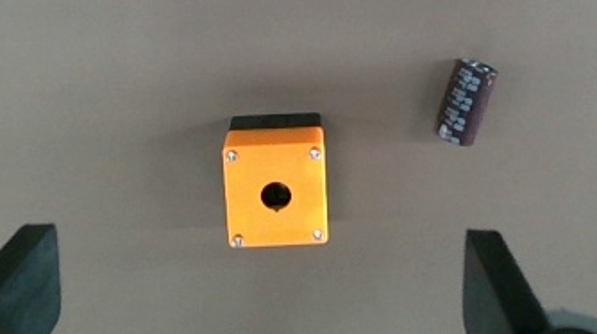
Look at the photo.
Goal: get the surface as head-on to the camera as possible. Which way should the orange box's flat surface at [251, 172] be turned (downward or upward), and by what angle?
Turn it 24° upward.

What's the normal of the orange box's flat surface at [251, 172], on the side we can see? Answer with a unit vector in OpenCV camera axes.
(-0.02, 0.39, -0.92)

